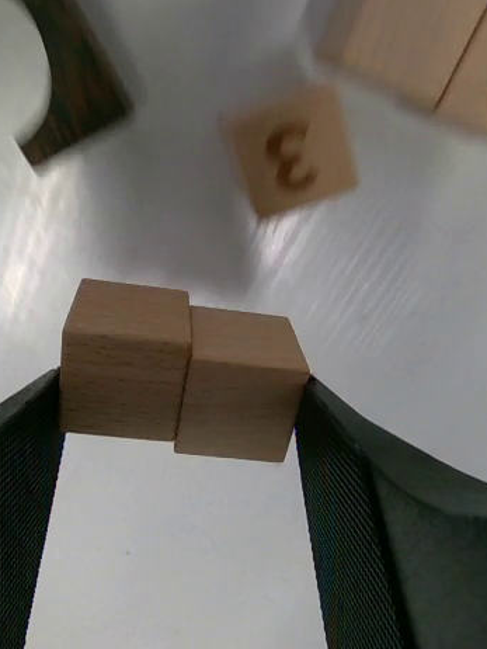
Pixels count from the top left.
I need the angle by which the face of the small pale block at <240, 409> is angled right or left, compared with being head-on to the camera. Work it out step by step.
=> Normal (right, down, forward): x=0.07, y=0.46, z=-0.89
Result: right by 5°
